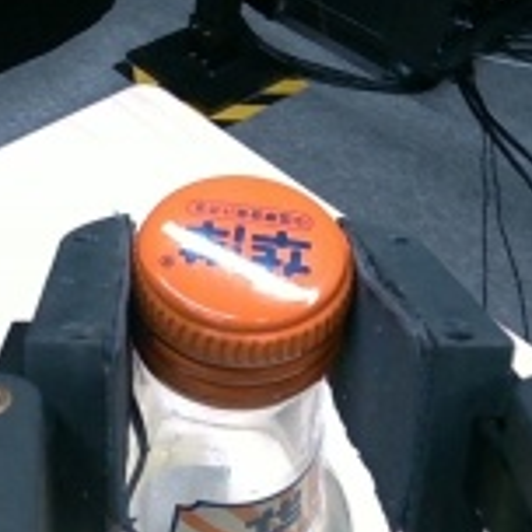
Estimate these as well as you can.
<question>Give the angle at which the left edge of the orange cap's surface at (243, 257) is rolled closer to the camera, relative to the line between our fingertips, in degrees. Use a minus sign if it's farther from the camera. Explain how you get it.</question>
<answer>Normal (right, down, forward): [0.10, -0.71, -0.70]
Line between the fingertips: [0.99, 0.00, 0.14]
Result: 0</answer>
